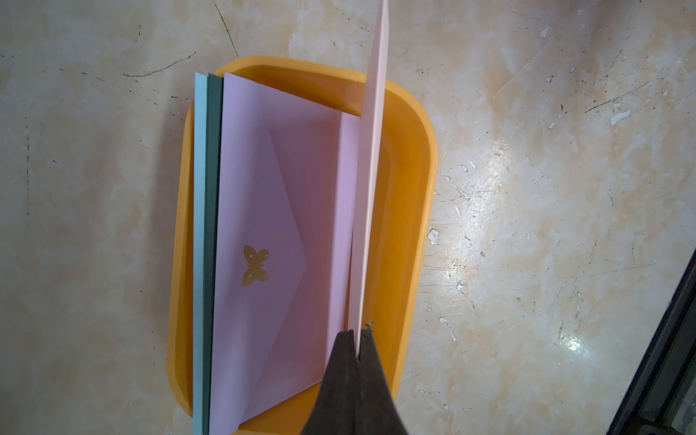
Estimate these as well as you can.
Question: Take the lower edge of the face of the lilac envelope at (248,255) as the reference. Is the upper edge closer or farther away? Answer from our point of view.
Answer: closer

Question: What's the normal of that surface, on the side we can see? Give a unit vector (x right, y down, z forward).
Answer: [0.46, 0.14, -0.87]

